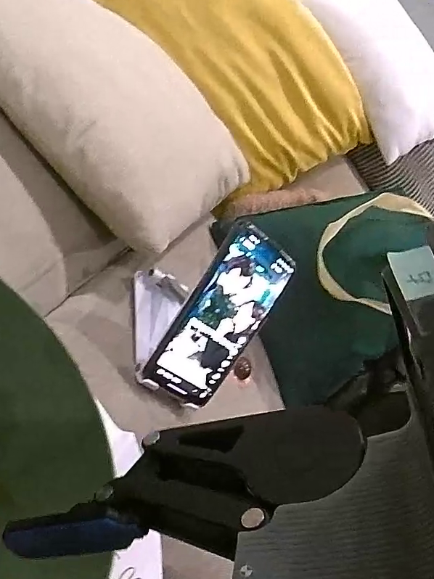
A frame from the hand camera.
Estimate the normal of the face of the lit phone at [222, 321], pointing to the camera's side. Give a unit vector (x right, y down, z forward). x=0.43, y=0.37, z=-0.83
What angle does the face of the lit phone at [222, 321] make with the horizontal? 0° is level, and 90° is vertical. 64 degrees
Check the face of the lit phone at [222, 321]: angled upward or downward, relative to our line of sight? Down
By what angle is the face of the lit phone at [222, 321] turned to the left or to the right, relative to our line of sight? Right by 28 degrees
